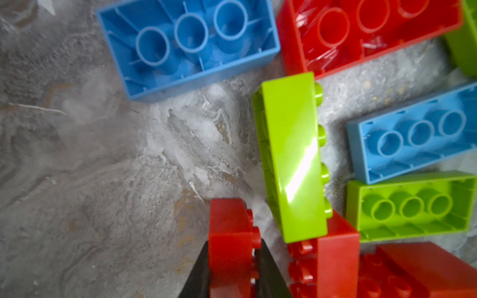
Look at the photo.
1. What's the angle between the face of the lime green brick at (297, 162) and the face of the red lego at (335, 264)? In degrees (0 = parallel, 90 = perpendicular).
1 degree
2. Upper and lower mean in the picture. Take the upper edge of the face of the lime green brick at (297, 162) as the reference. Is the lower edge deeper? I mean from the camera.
yep
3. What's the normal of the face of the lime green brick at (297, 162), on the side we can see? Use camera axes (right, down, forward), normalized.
x=0.03, y=0.18, z=-0.98
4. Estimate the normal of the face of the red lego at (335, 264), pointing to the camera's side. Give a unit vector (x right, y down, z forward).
x=0.02, y=0.16, z=-0.99
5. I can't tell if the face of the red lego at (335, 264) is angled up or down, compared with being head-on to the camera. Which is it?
down
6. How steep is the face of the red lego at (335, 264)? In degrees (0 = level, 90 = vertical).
2 degrees
